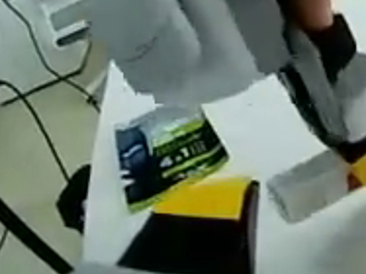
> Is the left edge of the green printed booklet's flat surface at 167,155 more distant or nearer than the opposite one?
more distant
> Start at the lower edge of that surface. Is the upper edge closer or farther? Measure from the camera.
farther
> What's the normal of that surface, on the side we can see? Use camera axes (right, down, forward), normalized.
x=-0.43, y=-0.69, z=-0.58
